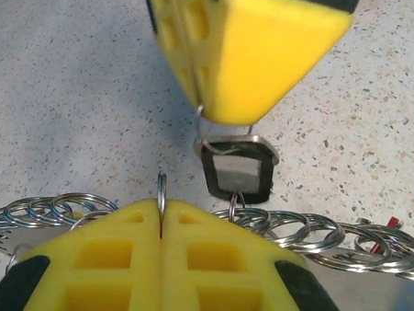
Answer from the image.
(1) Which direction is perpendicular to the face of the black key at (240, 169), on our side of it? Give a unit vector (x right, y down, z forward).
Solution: [-0.17, 0.83, -0.53]
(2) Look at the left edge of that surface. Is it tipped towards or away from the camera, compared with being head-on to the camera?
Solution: Away
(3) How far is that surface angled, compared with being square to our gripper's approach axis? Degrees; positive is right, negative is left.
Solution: -15
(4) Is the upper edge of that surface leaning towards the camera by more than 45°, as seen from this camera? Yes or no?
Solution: Yes
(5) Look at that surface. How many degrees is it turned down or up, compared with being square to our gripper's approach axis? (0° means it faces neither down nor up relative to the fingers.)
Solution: 21° down
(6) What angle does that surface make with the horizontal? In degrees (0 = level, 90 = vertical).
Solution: 86°
